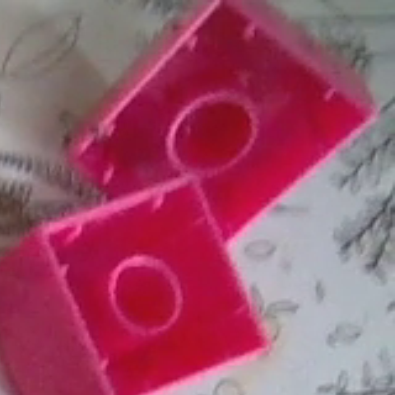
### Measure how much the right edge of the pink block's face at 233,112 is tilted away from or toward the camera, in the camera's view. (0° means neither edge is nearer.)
1 degree away

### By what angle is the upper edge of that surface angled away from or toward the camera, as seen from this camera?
7 degrees toward

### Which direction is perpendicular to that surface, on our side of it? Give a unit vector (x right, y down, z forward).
(0.00, 0.18, -0.98)

